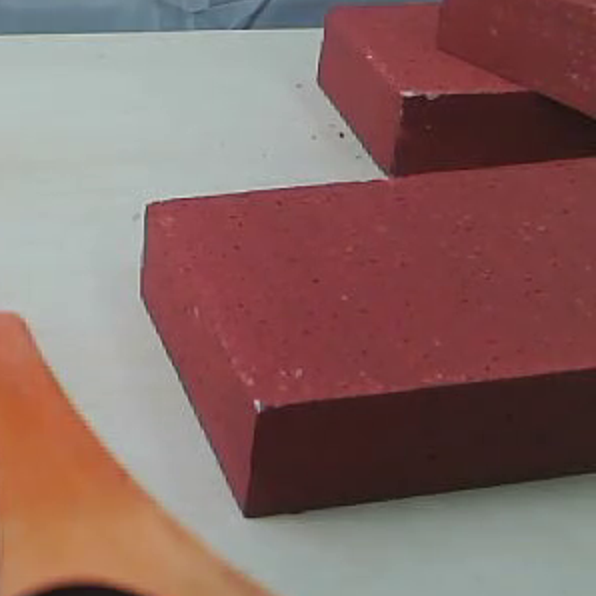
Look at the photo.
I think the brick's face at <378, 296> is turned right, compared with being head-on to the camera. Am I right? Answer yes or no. yes
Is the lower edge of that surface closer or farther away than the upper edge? closer
